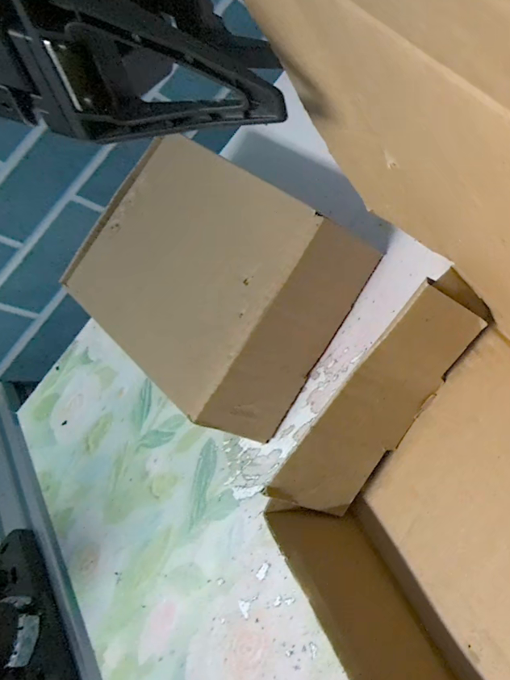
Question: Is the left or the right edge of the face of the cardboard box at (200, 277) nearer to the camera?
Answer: the right edge

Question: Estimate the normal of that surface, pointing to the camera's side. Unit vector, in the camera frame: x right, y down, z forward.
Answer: (-0.82, -0.33, -0.47)

